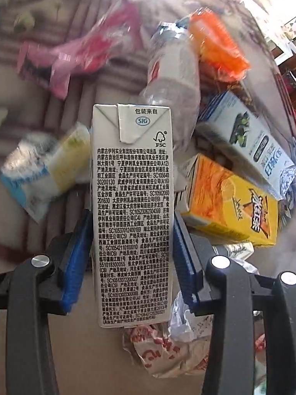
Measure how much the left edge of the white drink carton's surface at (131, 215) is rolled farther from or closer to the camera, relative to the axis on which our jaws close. Closer by 9°.
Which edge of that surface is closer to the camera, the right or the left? Left.
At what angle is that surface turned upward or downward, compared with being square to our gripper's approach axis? Up by 22°.
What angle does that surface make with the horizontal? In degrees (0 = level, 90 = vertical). 20°.
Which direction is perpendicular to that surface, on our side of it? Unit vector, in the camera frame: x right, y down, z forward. [0.24, 0.05, -0.97]
